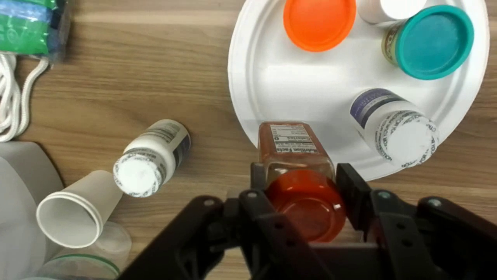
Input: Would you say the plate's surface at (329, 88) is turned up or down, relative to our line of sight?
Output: down
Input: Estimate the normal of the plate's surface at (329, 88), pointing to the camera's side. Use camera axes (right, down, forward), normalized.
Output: [-0.07, 0.34, -0.94]
